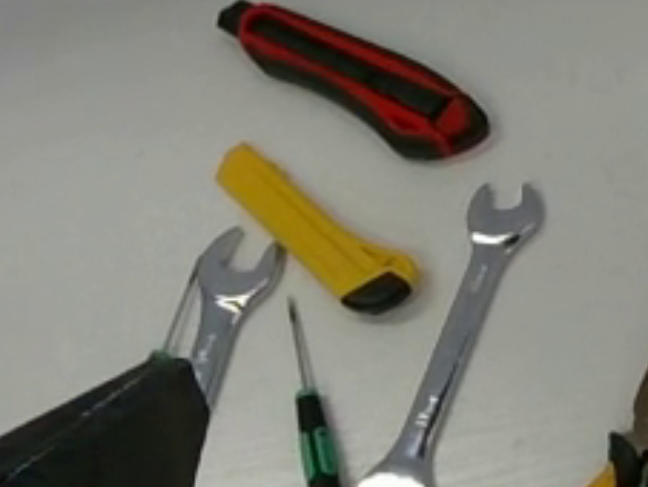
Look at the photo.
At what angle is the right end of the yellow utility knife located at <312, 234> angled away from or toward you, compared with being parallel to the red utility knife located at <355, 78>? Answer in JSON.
{"direction": "toward", "degrees": 6}
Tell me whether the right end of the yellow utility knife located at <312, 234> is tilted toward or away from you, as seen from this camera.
toward
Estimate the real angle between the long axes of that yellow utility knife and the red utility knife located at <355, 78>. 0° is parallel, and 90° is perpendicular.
10°
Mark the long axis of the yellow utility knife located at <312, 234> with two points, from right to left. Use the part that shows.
<398, 309> and <224, 157>
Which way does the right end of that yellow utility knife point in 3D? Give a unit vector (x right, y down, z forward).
x=0.58, y=0.51, z=-0.64
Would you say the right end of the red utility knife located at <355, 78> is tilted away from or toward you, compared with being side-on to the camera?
toward
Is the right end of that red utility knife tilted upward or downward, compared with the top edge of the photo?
down
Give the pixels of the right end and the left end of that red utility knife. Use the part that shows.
<483, 143> and <221, 10>
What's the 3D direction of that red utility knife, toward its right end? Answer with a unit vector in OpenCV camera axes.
x=0.71, y=0.43, z=-0.56
